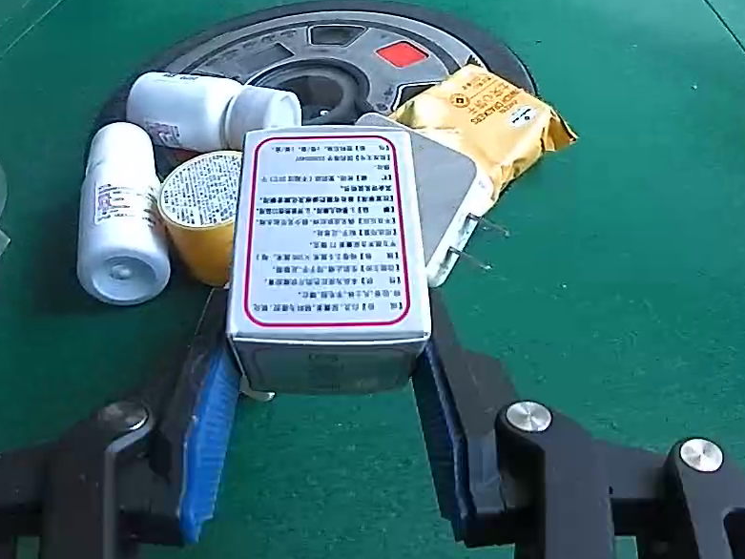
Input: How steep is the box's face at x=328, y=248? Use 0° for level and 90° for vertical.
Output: 13°.
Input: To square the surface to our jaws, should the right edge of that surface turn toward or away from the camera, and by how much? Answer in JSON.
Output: {"turn": "away", "degrees": 3}
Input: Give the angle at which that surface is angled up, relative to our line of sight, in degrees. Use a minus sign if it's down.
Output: 29
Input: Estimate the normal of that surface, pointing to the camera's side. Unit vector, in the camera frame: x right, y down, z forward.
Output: [0.02, -0.44, -0.90]
